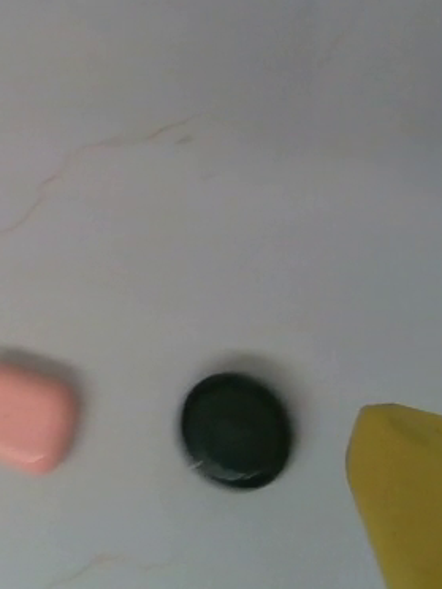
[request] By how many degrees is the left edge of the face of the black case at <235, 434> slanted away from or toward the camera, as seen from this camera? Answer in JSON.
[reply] {"direction": "away", "degrees": 5}
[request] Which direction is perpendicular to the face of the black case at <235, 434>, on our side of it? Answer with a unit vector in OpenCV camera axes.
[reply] (-0.10, -0.21, -0.97)
